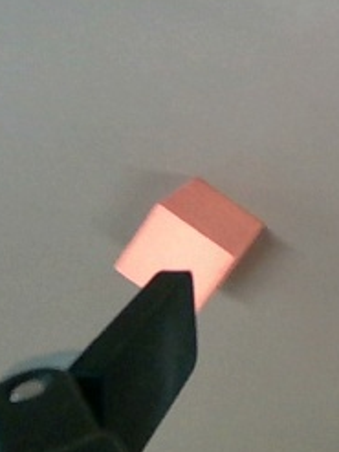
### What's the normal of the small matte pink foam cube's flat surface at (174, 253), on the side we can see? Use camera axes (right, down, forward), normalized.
x=-0.43, y=0.35, z=-0.83

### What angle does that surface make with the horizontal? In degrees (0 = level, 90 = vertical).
1°

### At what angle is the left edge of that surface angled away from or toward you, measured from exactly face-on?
27° away

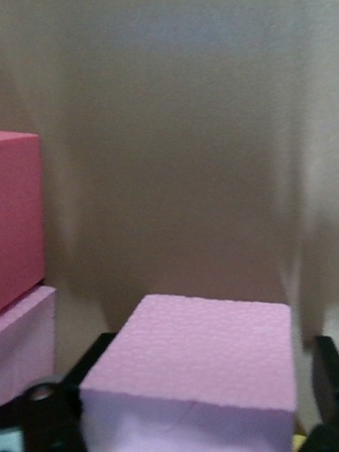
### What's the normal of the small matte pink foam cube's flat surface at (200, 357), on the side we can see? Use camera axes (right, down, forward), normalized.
x=-0.03, y=-0.95, z=-0.31

